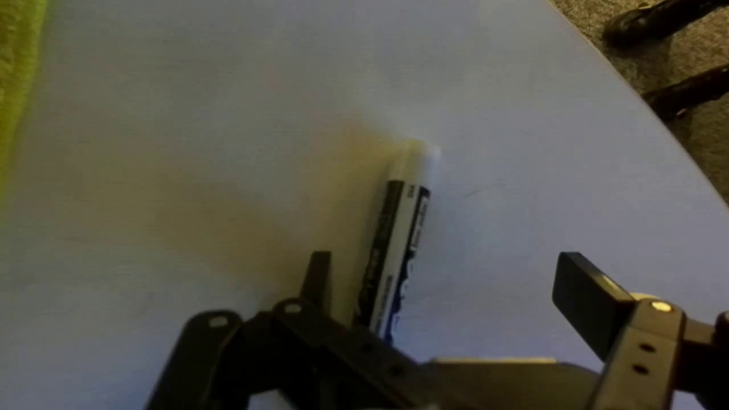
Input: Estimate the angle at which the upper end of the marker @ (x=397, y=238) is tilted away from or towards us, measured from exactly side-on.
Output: Away by 8°.
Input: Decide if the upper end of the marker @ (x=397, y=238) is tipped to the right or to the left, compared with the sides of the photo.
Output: Right.
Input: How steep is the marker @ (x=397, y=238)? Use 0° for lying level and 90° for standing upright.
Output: 2°.
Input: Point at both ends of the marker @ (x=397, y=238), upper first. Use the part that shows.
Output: (x=421, y=140) and (x=371, y=337)
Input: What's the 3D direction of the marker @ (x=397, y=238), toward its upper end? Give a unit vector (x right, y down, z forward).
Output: [0.26, -0.95, 0.18]
